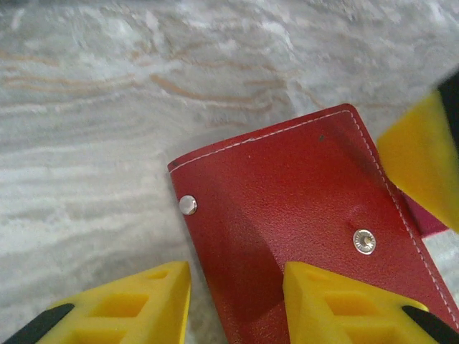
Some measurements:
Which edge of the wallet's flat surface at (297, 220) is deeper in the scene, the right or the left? The right edge
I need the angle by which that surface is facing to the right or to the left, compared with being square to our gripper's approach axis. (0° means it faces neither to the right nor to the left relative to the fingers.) To the right by 13°
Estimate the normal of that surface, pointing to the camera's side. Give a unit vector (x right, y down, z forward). x=0.15, y=-0.23, z=-0.96
